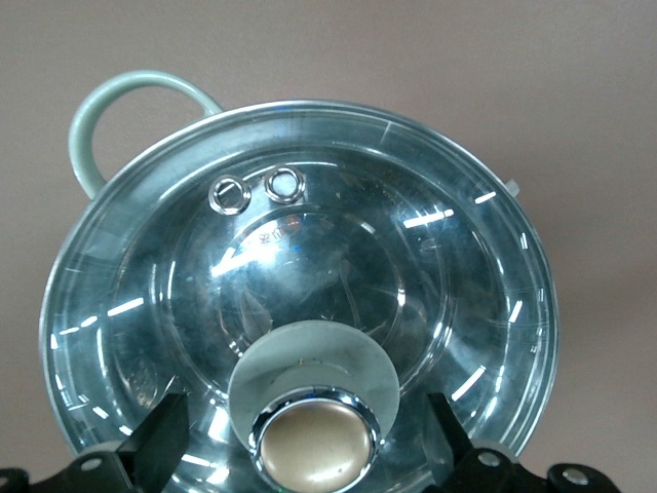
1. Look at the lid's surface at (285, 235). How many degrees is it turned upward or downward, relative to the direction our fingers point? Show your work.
Normal (right, down, forward): x=0.00, y=0.16, z=-0.99
Fingers: x=0.01, y=-0.08, z=1.00
Result: down by 5°
